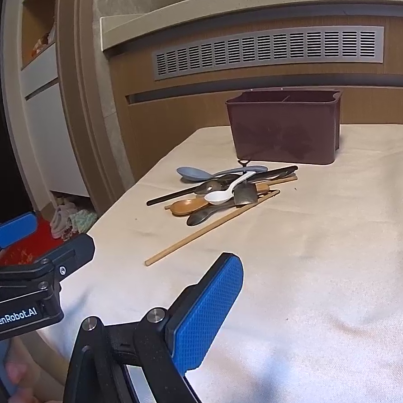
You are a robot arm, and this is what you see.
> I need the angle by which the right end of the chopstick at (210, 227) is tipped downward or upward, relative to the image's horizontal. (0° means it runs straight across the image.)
Upward by 29°.
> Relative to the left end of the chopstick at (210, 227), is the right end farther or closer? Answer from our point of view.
Farther.
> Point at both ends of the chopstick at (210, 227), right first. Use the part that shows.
(278, 190) and (144, 264)
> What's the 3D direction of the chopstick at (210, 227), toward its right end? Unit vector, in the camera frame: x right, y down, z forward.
(0.88, -0.42, 0.20)
